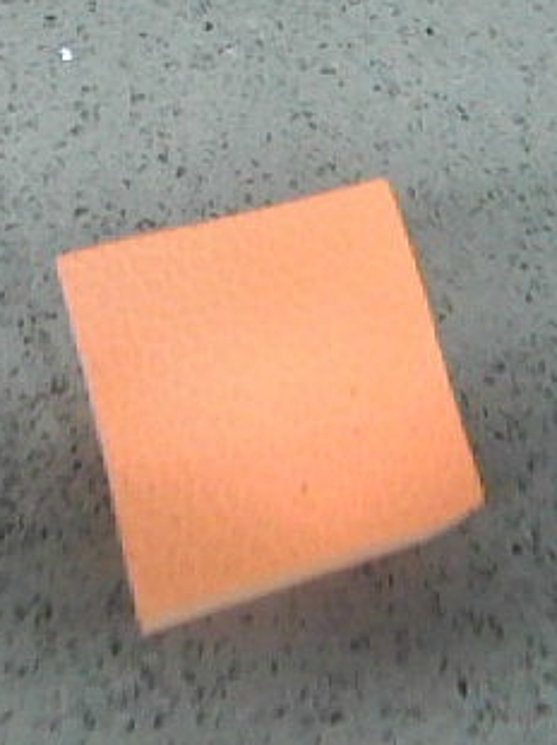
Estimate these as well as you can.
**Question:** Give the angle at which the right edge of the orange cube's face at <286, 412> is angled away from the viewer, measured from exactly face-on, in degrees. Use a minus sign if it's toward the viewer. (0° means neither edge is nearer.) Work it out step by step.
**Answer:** Normal (right, down, forward): x=0.10, y=-0.24, z=-0.97
Result: 6

